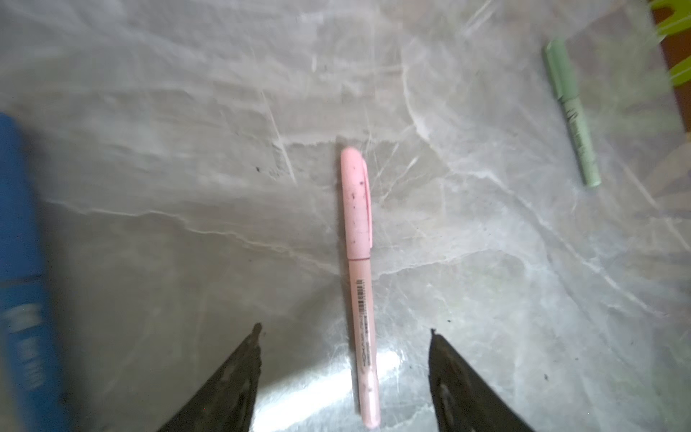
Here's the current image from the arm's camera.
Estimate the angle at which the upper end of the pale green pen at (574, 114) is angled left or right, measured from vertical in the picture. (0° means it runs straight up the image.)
Left by 17 degrees

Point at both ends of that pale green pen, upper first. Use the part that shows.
(552, 40) and (596, 186)

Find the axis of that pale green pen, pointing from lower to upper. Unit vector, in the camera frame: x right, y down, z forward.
[-0.27, -0.96, 0.02]

